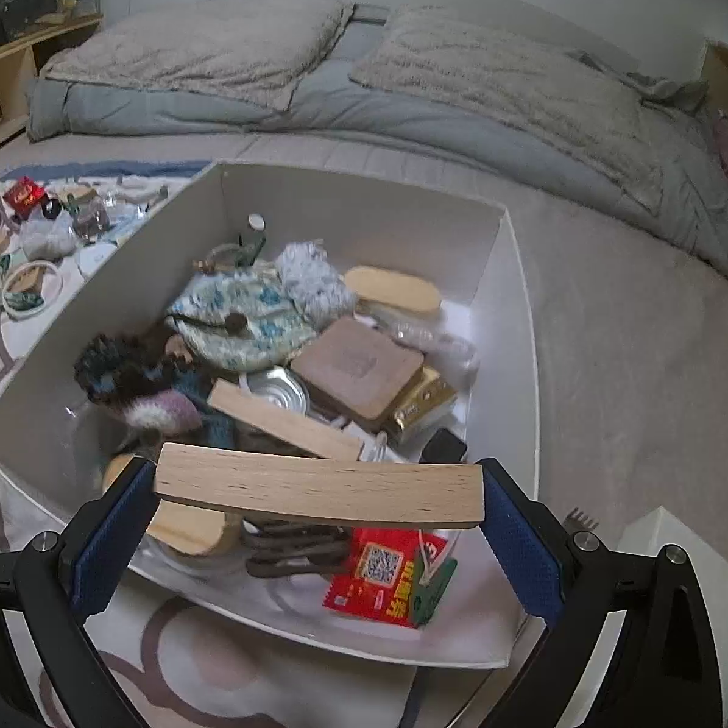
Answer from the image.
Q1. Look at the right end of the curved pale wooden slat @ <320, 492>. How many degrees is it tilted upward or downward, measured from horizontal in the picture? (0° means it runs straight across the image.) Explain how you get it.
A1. Ends: right <485, 497>; left <156, 468>
Result: 5 degrees down.

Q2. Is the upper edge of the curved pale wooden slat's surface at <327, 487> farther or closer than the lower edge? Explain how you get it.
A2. Normal (right, down, forward): (0.06, -0.48, -0.88)
Result: Farther.

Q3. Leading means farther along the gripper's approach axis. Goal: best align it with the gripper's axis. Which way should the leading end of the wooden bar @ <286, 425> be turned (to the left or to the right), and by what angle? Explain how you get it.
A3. Ends: left <211, 392>; right <362, 457>
Axis, right to left (right, down, forward): (-0.93, -0.33, 0.17)
Fingers: (-0.13, -0.28, 0.95)
Result: Turn it 68 degrees right.

